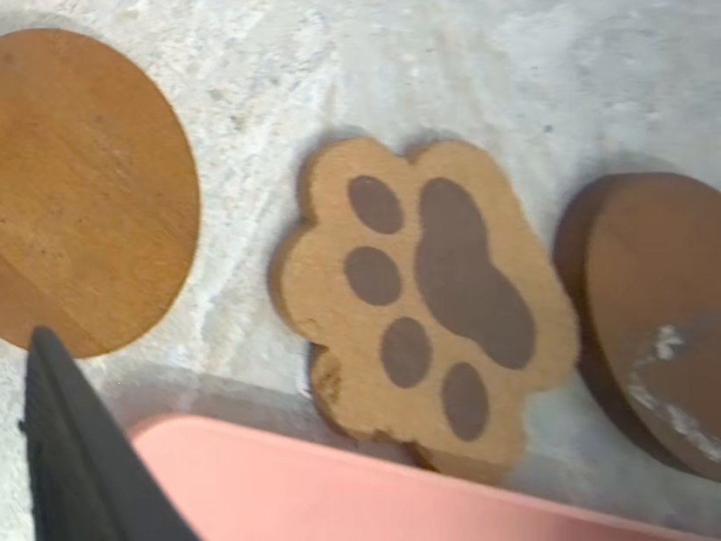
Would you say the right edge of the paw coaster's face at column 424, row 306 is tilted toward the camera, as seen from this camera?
no
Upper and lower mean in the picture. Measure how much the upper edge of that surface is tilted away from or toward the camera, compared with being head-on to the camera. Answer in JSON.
{"direction": "toward", "degrees": 4}
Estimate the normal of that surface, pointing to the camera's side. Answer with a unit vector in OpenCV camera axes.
x=0.71, y=0.02, z=-0.70
